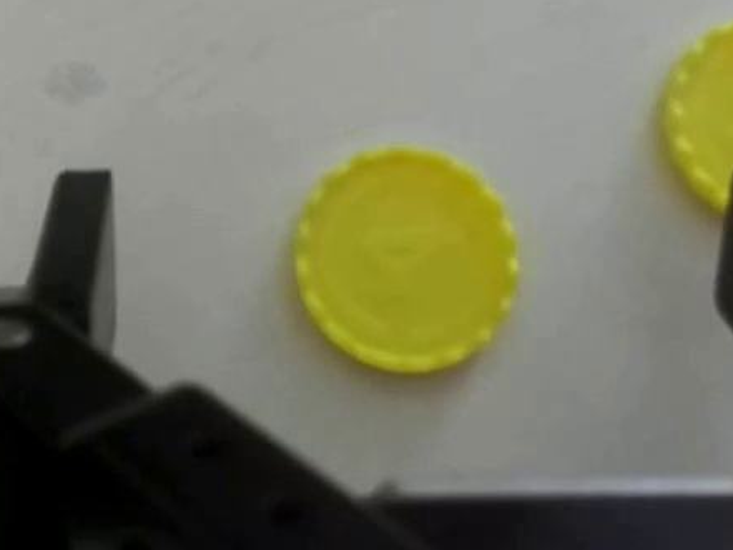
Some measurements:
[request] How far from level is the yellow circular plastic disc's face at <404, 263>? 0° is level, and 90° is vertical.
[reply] 1°
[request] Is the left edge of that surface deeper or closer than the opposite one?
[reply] closer
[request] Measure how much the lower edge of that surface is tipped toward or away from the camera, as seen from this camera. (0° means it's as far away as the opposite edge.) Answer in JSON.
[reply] {"direction": "toward", "degrees": 4}
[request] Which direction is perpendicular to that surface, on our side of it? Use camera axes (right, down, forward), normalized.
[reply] (0.14, -0.07, -0.99)
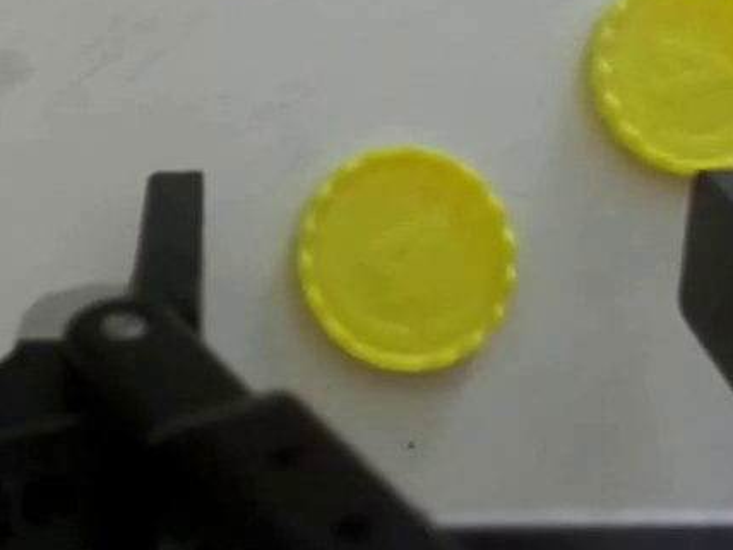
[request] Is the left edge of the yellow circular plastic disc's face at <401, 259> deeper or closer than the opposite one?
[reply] closer
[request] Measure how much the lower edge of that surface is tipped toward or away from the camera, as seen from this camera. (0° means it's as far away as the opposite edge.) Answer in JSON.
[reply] {"direction": "toward", "degrees": 2}
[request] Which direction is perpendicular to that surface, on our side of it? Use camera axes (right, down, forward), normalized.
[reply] (0.23, -0.02, -0.97)
